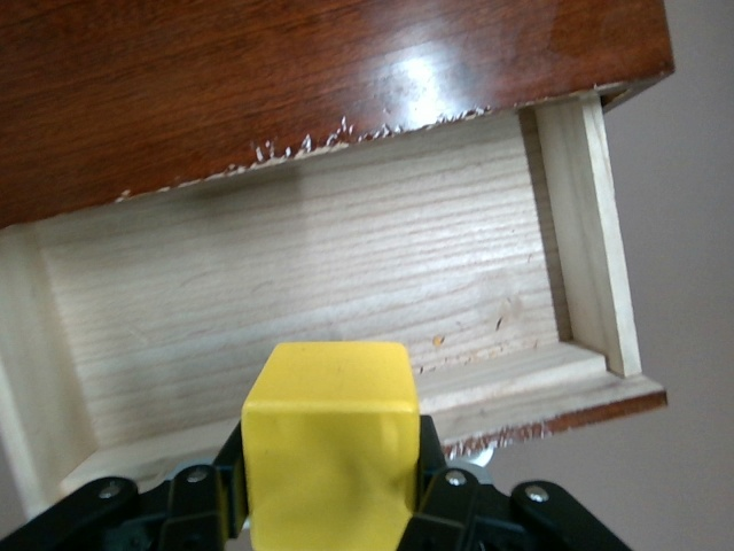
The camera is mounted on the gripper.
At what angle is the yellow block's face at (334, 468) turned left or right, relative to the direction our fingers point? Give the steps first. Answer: Normal (right, down, forward): x=-0.01, y=0.14, z=-0.99
Fingers: x=0.00, y=-0.11, z=0.99
Result: Left by 1 degree
